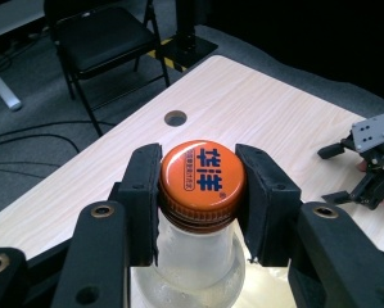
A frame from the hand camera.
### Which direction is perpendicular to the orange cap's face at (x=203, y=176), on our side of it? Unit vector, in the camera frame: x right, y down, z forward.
[0.04, -0.66, -0.75]

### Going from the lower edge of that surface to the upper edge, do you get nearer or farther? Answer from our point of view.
Farther.

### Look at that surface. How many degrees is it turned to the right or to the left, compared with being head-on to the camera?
5 degrees to the right.

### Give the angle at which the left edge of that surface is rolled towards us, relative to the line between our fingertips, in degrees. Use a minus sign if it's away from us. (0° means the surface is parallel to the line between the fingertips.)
-1

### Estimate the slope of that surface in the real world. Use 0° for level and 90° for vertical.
5 degrees.

